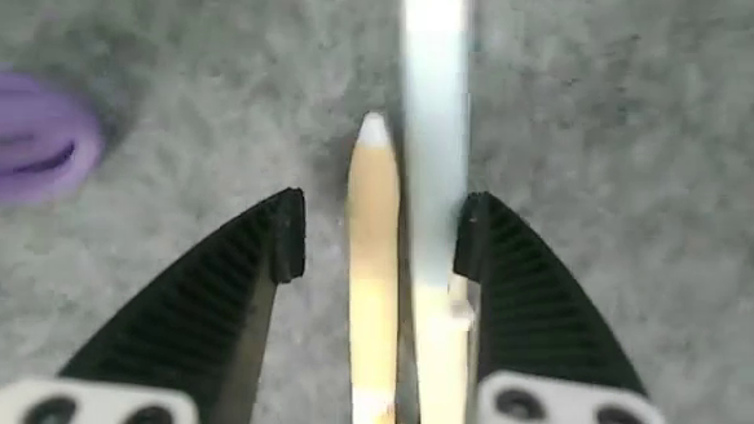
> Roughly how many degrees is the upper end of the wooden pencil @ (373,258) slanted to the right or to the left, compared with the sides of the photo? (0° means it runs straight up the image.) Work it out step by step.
Ends: upper (373,113); lower (373,423)
Result: 0°
